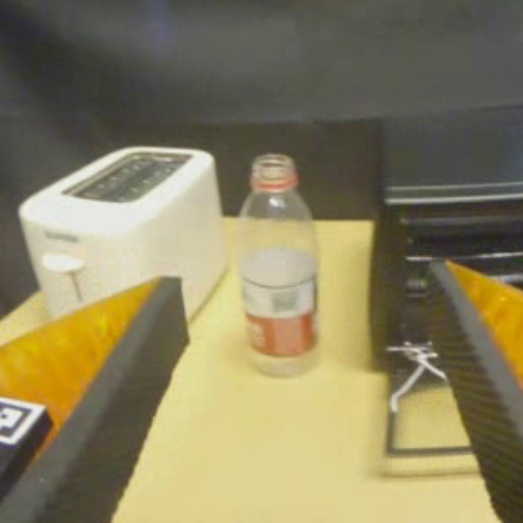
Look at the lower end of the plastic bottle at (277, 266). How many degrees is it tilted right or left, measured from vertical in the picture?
right by 2°
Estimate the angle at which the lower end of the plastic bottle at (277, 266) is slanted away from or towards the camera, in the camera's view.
away from the camera by 30°
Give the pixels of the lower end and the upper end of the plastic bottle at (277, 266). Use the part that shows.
(282, 376) and (273, 154)
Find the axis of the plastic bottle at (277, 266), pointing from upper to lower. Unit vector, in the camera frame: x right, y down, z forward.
x=0.04, y=0.88, z=0.47
